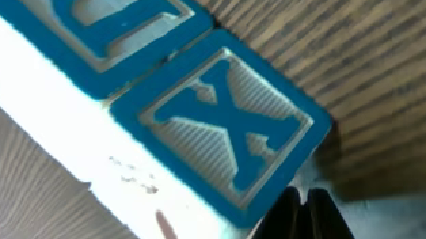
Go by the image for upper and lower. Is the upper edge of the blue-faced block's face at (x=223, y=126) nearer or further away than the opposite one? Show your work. Normal (right, down, forward): [0.25, -0.46, -0.85]
Result: further away
